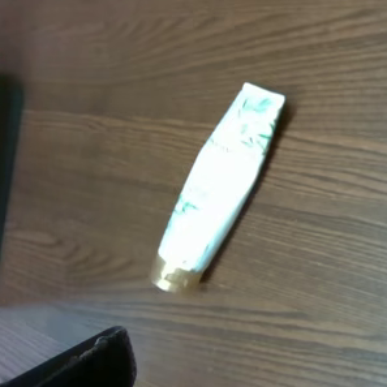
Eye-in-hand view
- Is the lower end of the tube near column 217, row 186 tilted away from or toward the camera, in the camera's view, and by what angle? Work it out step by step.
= Ends: lower column 163, row 289; upper column 268, row 87
Axis, upper to lower (right, down, forward): (-0.44, 0.89, 0.10)
Result: 4 degrees away
